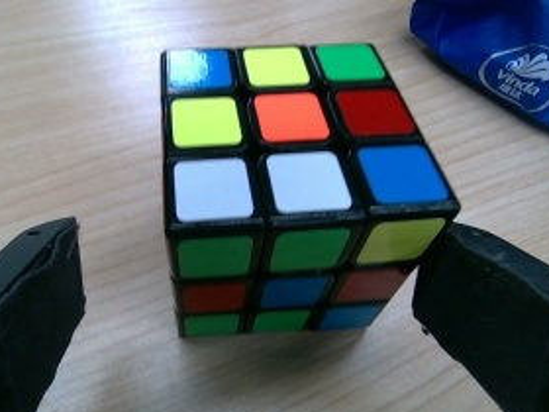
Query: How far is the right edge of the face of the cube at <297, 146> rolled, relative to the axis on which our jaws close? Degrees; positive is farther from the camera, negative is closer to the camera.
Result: 0
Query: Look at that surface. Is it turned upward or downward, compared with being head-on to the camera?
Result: Up.
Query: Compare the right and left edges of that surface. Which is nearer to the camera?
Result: Left.
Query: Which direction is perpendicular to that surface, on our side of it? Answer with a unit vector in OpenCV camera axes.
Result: [0.14, -0.56, -0.82]
